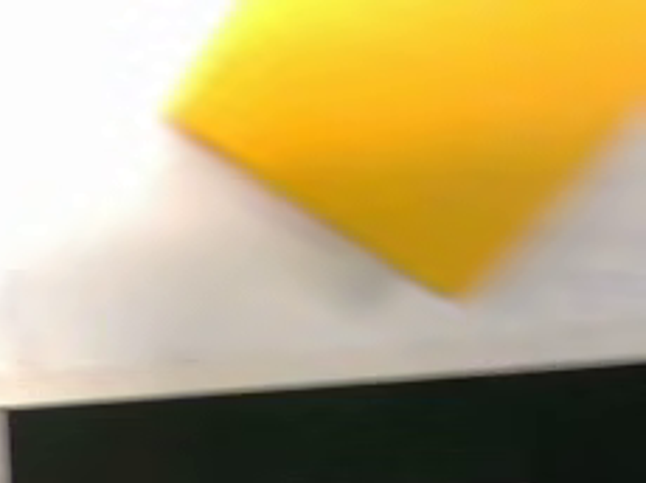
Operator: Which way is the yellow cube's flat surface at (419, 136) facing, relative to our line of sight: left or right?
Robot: Right
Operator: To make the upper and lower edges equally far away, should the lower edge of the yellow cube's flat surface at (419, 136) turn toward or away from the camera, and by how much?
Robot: Turn it 5° toward the camera
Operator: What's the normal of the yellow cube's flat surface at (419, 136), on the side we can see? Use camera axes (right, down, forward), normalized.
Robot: (0.18, 0.15, -0.97)
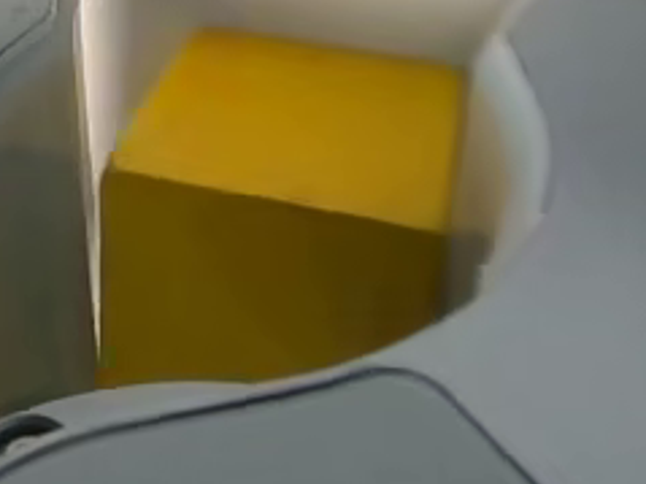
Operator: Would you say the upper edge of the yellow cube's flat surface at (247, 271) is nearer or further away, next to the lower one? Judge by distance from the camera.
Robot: Nearer
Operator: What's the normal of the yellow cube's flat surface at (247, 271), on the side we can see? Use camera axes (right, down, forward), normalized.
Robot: (-0.16, 0.45, -0.88)
